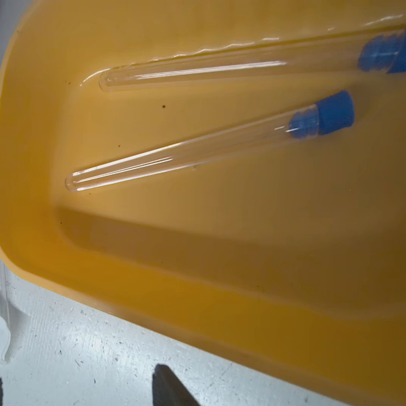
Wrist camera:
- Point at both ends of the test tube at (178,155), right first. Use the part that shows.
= (354,111) and (65,185)
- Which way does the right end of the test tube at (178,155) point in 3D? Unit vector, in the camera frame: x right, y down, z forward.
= (0.99, -0.14, -0.07)
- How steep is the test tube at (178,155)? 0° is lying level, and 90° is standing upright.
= 0°
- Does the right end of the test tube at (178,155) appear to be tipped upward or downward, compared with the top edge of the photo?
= up
